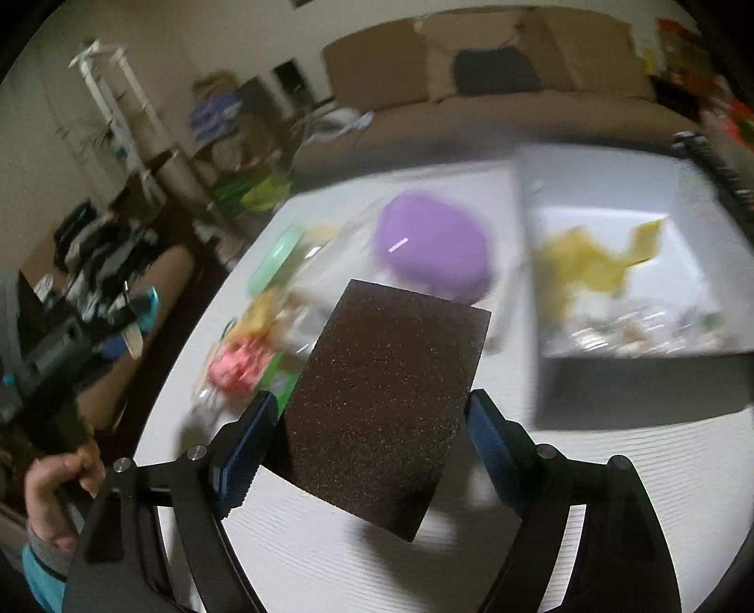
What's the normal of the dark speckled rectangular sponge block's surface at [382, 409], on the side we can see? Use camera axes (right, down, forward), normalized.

(-0.12, -0.52, -0.85)

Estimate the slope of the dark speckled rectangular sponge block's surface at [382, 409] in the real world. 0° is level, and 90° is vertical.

16 deg

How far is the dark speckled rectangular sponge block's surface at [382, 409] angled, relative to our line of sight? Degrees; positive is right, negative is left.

-6

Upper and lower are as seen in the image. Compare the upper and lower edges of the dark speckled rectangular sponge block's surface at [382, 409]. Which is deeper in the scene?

Upper

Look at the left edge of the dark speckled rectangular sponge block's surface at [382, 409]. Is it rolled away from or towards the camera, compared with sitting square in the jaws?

Away

